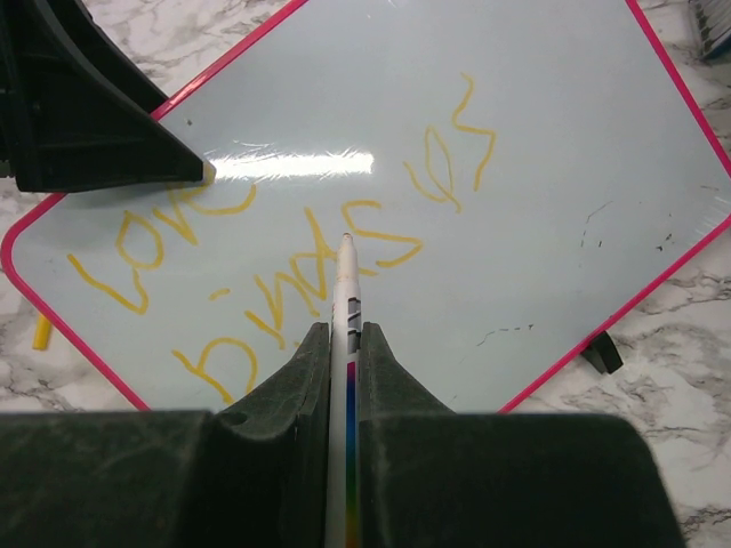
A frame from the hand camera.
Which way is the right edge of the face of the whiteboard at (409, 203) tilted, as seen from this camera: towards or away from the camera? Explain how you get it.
Normal (right, down, forward): x=0.09, y=0.03, z=-1.00
Result: Away
